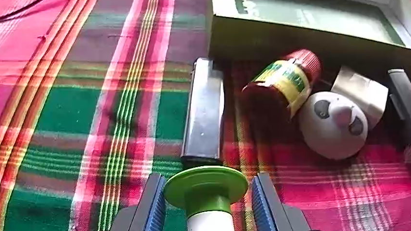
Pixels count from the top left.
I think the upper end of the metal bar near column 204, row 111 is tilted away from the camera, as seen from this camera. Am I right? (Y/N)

Y

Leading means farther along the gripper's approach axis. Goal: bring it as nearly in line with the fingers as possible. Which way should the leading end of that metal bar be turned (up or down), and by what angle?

Turn it 34 deg down

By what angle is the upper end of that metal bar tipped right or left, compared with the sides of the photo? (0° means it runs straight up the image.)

6 deg right

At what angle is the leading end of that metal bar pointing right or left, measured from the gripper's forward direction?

5 deg right

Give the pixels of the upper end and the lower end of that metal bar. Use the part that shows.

column 209, row 58 and column 199, row 165

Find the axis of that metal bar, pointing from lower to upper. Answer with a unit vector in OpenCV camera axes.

(0.07, -0.78, 0.62)

